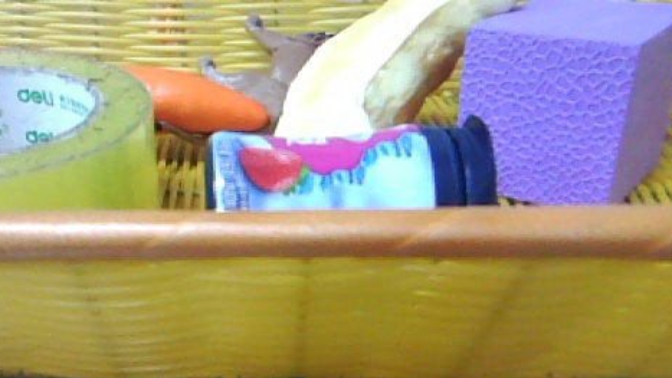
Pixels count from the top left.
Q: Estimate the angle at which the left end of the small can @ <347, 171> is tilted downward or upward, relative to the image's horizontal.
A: Downward by 3 degrees
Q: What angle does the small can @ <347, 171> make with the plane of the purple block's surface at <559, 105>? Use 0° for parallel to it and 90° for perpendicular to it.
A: 44 degrees
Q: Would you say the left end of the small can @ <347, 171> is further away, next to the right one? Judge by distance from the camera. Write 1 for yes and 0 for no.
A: 0
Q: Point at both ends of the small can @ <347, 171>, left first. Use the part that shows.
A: <205, 179> and <498, 163>
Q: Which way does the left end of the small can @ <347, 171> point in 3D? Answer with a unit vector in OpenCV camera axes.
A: (-0.99, 0.04, -0.15)
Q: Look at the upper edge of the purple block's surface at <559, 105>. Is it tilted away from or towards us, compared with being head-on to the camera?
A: Towards us
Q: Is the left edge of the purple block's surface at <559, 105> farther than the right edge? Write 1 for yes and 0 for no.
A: 1
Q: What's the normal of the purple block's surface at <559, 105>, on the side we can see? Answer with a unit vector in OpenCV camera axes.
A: (-0.57, 0.33, -0.75)
